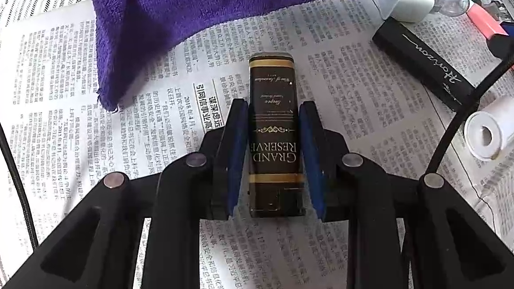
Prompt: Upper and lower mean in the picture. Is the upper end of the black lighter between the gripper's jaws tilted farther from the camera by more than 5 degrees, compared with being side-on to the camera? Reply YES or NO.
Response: YES

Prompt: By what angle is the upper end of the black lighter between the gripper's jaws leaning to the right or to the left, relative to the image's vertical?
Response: 1 degree left

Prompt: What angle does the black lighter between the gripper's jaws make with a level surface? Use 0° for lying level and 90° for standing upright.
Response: 1 degree

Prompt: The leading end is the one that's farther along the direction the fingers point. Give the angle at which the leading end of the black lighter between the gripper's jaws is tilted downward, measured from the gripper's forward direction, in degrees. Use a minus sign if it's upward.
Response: -42

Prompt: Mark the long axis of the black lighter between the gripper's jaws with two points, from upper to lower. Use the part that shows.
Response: (273, 53) and (277, 216)

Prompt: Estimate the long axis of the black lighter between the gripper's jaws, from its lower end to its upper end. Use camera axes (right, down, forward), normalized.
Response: [0.00, -0.98, 0.18]

